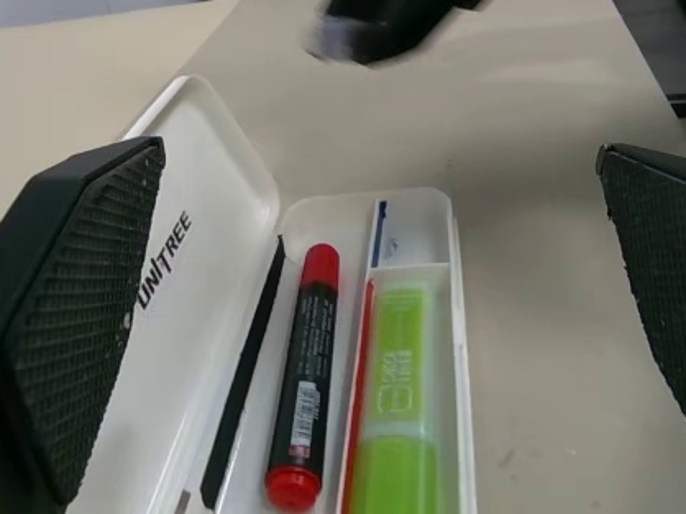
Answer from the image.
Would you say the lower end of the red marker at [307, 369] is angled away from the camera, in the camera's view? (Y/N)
N
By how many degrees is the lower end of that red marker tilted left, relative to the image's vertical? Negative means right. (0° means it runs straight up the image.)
7
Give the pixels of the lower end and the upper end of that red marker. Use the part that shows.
[291, 512] and [322, 243]
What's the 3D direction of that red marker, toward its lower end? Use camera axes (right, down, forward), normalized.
x=-0.04, y=0.64, z=-0.77
